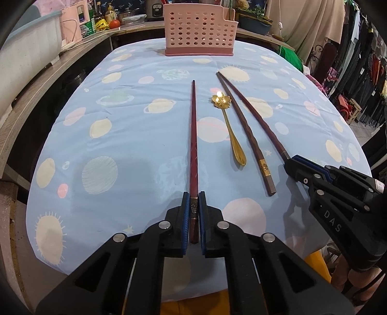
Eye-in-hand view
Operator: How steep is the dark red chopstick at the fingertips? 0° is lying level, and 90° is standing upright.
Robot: 2°
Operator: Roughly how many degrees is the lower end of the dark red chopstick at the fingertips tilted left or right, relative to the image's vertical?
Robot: 0°
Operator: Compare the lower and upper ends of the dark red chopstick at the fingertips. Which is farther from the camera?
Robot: upper
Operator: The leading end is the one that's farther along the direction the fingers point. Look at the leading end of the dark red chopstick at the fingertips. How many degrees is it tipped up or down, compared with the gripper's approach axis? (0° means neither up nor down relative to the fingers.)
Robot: up by 41°
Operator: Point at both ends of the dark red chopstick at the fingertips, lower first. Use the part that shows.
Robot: (x=194, y=243) and (x=193, y=80)
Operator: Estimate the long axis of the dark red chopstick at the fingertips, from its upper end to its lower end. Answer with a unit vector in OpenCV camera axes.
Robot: (0.00, 0.84, -0.55)
